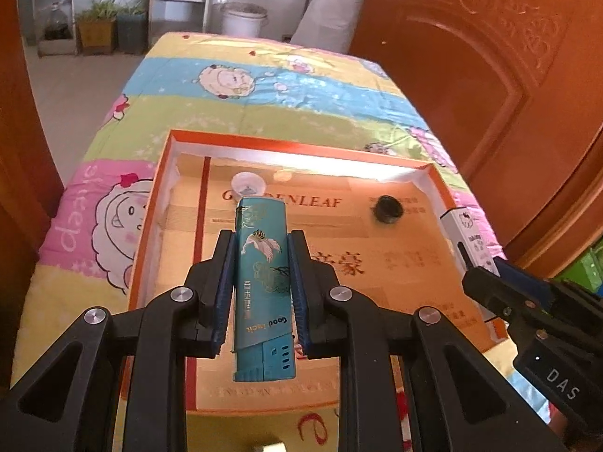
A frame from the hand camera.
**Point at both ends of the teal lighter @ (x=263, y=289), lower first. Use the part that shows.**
(x=265, y=381) and (x=262, y=196)

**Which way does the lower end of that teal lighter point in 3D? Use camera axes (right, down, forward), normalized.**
(0.08, 0.90, -0.42)

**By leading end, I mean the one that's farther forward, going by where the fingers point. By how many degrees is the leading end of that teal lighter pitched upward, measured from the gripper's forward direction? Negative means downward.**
37

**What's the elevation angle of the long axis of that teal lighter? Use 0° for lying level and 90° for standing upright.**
9 degrees.

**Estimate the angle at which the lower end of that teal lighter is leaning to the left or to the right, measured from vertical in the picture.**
Right by 1 degree.

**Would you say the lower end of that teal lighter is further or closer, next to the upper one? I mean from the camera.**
Closer.

